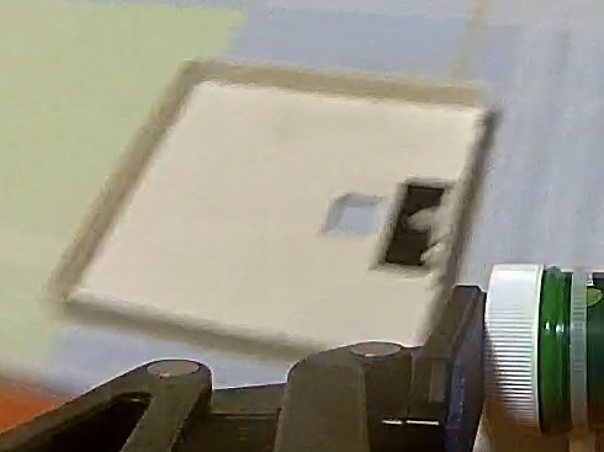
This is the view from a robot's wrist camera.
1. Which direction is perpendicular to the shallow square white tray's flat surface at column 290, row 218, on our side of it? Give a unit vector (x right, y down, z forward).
x=-0.17, y=-0.67, z=-0.72
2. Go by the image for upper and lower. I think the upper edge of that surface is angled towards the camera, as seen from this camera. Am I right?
No.
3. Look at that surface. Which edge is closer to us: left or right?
Right.
